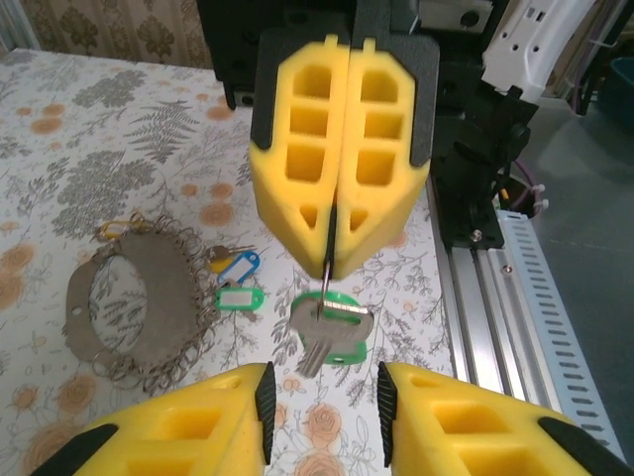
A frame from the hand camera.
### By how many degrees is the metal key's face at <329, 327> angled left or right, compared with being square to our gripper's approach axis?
Left by 12 deg

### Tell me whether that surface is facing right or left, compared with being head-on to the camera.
Left

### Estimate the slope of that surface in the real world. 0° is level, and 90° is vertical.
75 deg

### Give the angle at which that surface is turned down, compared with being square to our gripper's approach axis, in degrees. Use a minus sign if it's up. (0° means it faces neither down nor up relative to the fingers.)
6

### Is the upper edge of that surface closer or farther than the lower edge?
Closer

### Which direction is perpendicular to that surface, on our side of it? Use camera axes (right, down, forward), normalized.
[-0.22, 0.52, -0.83]

